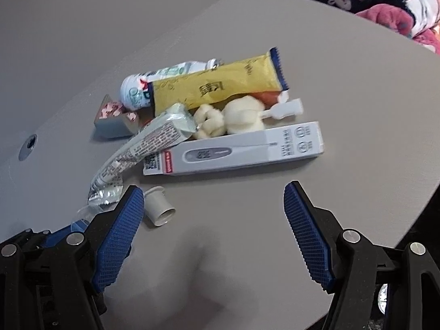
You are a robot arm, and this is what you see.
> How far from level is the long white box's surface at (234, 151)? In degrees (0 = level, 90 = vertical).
28 degrees.
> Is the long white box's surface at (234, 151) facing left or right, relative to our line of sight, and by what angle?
14 degrees left.
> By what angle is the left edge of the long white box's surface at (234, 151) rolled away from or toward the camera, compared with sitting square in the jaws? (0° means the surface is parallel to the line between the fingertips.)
18 degrees away from the camera.
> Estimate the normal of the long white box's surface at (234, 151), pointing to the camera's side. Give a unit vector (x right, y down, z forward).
x=-0.29, y=-0.02, z=-0.96
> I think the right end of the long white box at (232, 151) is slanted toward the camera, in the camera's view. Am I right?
Yes.
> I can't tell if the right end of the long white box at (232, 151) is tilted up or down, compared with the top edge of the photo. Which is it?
Up.
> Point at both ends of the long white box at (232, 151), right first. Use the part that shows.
(322, 136) and (141, 164)
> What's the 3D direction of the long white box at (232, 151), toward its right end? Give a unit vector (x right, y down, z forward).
x=0.95, y=-0.13, z=-0.28
